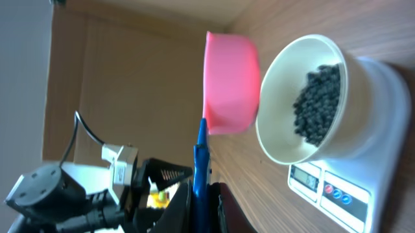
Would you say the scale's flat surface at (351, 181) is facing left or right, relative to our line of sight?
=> Left
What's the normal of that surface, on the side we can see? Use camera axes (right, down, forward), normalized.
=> [-0.97, -0.08, -0.25]
